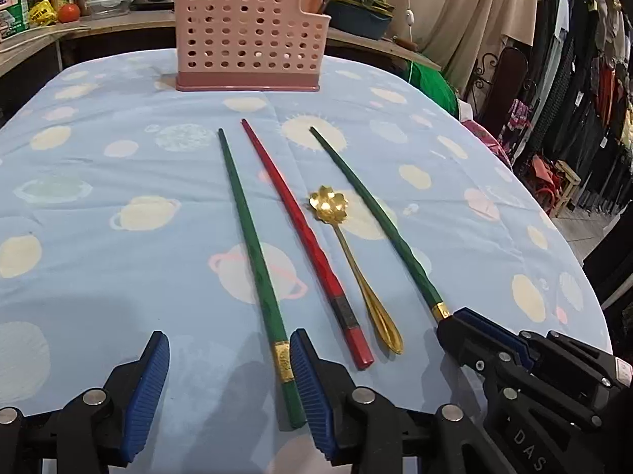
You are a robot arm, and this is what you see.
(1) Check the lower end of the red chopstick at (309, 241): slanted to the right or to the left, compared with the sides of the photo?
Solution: Right
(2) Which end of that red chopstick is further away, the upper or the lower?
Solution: Upper
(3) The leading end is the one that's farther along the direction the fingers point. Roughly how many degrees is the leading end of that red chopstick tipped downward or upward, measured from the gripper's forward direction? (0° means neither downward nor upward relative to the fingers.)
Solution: 35° up
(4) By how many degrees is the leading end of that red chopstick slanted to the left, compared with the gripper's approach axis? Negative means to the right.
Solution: 15
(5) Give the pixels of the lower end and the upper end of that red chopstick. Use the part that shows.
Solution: (367, 367) and (241, 119)
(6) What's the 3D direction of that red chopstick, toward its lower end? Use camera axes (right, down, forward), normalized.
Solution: [0.38, 0.72, -0.58]
